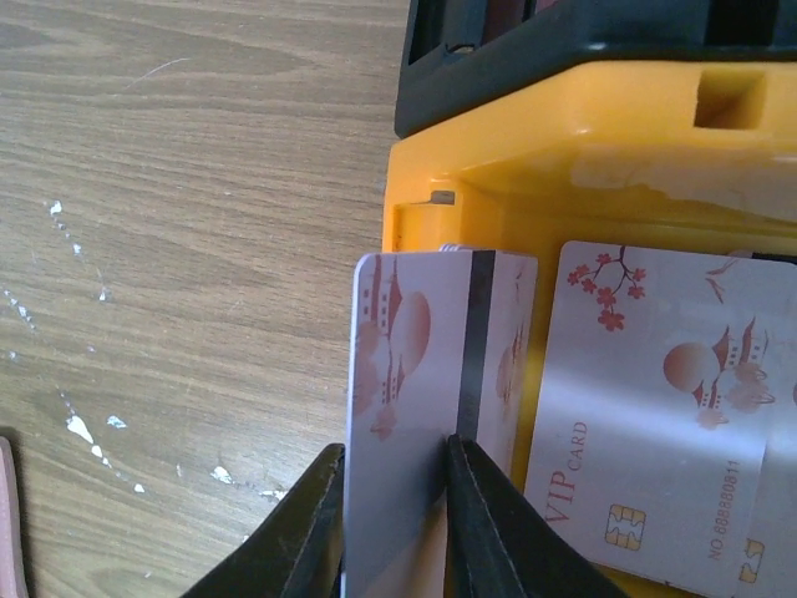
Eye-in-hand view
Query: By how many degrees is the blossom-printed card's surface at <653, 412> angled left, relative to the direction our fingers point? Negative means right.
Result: 21
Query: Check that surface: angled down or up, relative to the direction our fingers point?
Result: Up
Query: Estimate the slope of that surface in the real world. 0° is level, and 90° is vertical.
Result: 4 deg
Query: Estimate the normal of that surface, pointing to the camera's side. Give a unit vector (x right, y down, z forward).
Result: x=-0.34, y=0.05, z=-0.94
